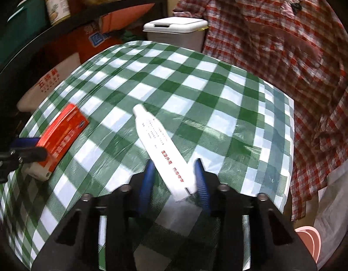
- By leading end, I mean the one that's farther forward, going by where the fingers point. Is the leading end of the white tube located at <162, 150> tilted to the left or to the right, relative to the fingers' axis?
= to the left
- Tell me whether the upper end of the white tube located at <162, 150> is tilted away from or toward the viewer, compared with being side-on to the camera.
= away from the viewer
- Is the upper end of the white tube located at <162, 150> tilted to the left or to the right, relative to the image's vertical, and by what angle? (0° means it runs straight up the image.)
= to the left by 30 deg
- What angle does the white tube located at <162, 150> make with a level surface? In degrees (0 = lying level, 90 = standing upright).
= 1 deg
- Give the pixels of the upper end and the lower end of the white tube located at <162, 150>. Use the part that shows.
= <137, 104> and <189, 195>
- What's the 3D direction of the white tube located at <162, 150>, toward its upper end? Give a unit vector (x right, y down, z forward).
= (-0.49, -0.75, 0.43)
